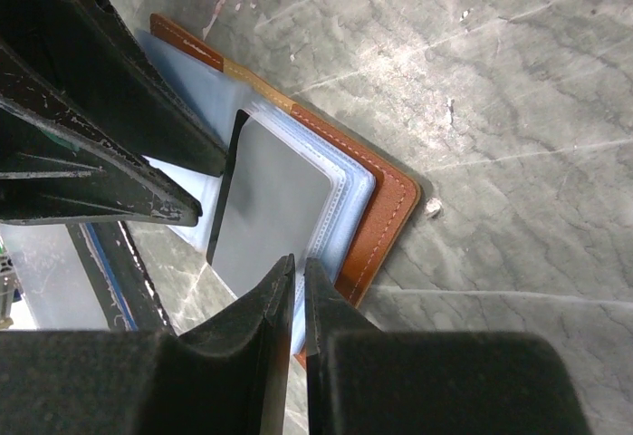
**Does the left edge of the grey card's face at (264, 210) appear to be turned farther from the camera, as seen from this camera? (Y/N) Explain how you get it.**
Normal (right, down, forward): (-0.65, 0.24, -0.72)
Result: Y

